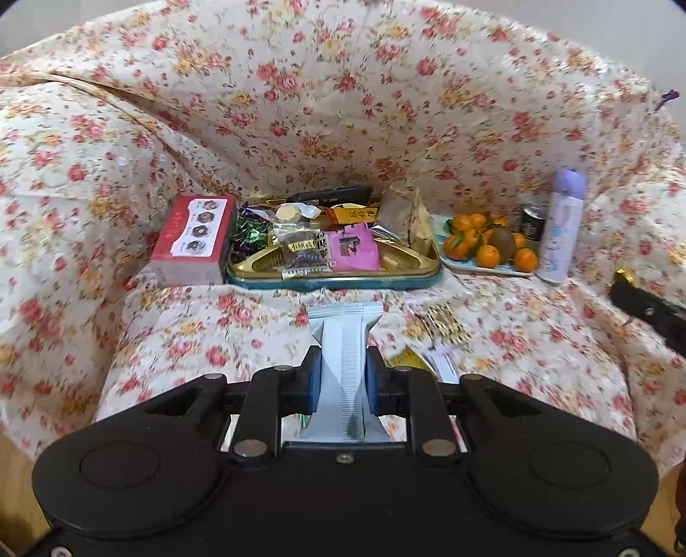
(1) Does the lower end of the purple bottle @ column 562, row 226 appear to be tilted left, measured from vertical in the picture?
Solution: yes
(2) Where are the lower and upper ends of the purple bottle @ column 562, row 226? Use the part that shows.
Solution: column 549, row 282 and column 572, row 169
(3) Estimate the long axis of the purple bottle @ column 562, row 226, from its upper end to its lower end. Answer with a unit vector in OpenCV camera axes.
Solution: [-0.08, 0.93, 0.36]
